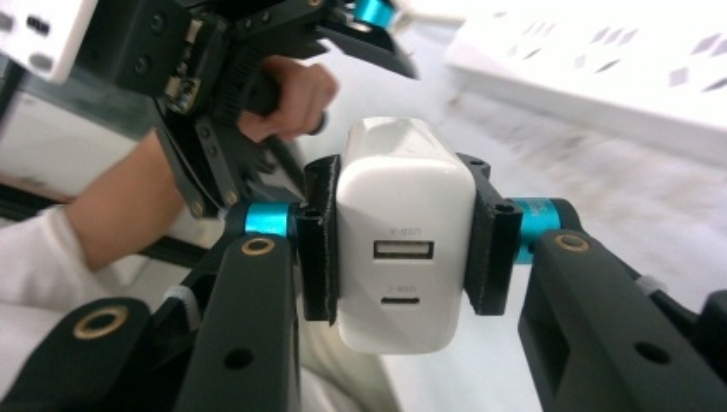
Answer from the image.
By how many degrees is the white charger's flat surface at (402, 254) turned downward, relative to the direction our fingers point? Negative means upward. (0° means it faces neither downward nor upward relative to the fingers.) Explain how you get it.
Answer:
Normal (right, down, forward): (-0.01, 0.34, -0.94)
Fingers: (-0.01, -0.31, 0.95)
Result: 2
